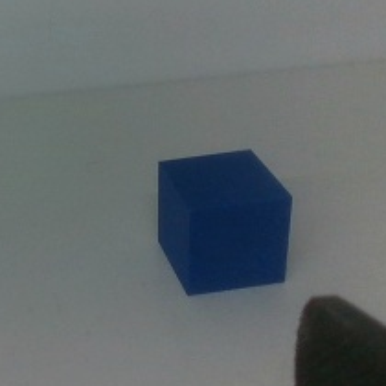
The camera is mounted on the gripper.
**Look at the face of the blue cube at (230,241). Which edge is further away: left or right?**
The right edge

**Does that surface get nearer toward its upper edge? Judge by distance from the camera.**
Yes

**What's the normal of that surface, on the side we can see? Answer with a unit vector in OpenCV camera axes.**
x=0.28, y=0.54, z=-0.79

